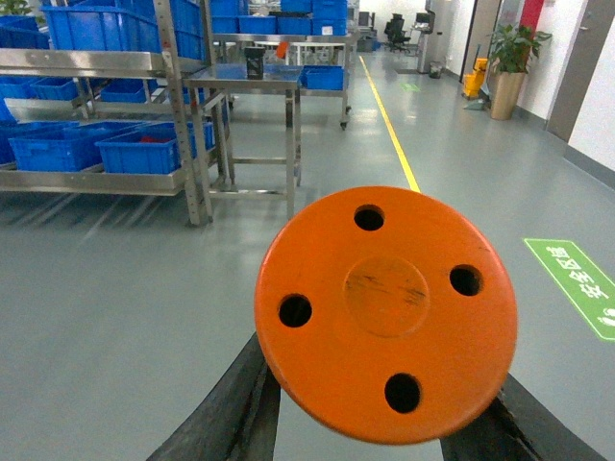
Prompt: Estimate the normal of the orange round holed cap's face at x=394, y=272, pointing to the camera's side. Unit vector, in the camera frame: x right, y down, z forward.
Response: [-0.04, -0.17, -0.99]

